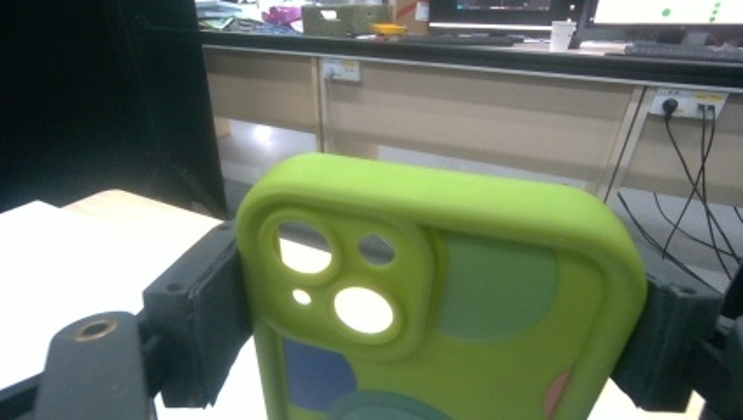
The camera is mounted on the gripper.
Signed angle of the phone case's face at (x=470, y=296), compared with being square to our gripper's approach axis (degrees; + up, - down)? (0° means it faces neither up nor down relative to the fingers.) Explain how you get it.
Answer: Normal (right, down, forward): x=-0.22, y=0.38, z=-0.90
Fingers: x=-0.01, y=-0.31, z=0.95
Result: -5
